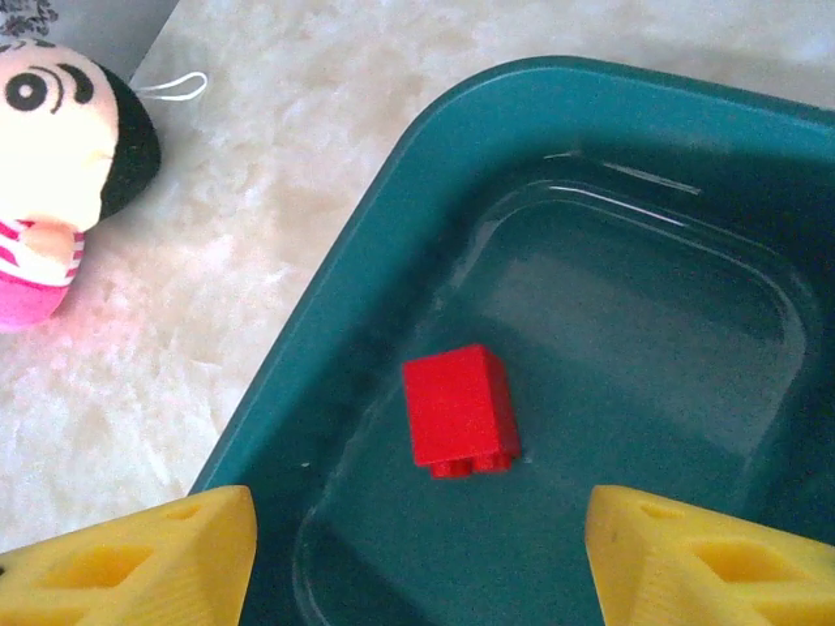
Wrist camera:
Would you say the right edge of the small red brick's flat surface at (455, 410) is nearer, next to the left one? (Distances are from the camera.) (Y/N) Y
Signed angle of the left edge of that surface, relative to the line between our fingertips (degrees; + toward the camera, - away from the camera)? -22
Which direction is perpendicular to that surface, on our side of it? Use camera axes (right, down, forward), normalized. [-0.38, -0.28, -0.88]
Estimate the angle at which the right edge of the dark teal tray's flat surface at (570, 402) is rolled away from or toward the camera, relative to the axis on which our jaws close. 24 degrees toward the camera
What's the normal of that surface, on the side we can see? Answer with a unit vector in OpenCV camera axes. [-0.40, -0.26, -0.88]
